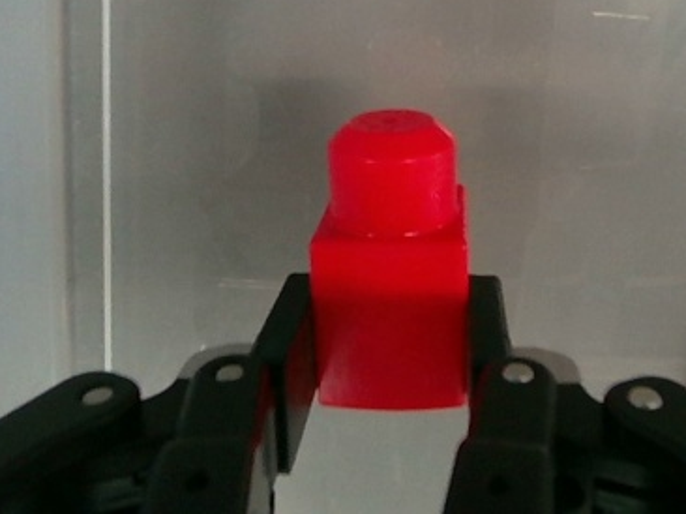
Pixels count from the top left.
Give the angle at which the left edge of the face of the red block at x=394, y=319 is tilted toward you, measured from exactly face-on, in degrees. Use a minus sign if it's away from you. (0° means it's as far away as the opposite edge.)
-4
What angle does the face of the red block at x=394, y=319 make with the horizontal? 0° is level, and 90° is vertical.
5 deg
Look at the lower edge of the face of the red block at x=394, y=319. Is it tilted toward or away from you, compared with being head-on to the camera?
away from me
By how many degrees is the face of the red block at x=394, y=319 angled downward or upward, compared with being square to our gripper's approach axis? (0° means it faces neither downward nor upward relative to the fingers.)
downward by 4 deg
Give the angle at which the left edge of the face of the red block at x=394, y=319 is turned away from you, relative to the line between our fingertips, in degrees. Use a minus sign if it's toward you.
1
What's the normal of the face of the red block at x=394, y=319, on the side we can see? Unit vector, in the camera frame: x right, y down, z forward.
(-0.13, 0.39, -0.91)
